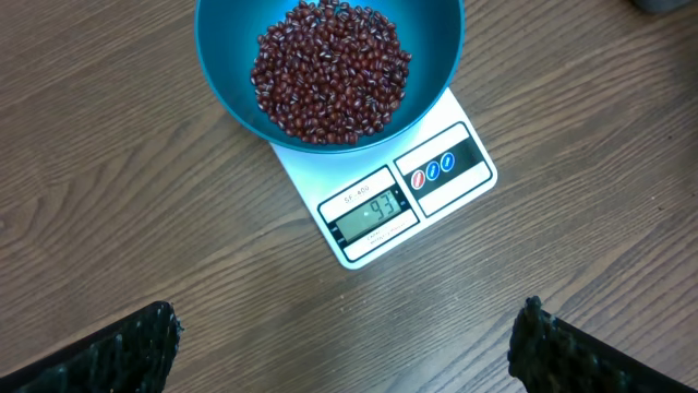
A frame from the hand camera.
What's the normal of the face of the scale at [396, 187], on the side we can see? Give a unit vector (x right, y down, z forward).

[0.04, 0.01, -1.00]

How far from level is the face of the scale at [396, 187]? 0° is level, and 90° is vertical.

7 degrees.

